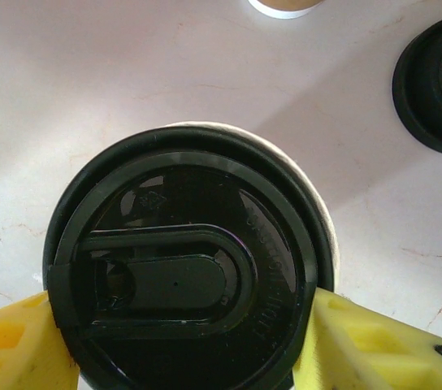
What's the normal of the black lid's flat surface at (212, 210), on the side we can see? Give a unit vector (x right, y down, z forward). [0.10, -0.03, -1.00]
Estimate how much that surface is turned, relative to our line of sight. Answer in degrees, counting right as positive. 4
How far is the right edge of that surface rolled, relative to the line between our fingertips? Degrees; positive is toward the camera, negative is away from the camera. 1
